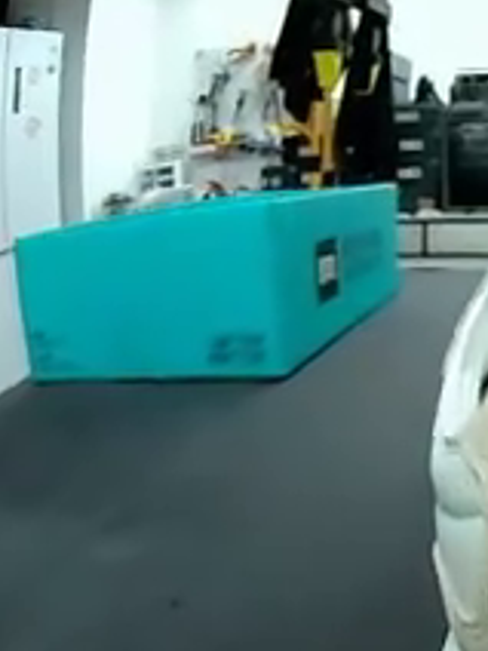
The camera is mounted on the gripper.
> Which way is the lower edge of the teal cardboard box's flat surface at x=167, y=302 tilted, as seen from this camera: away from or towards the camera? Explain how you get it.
Normal (right, down, forward): [-0.46, 0.24, -0.85]
Result: away
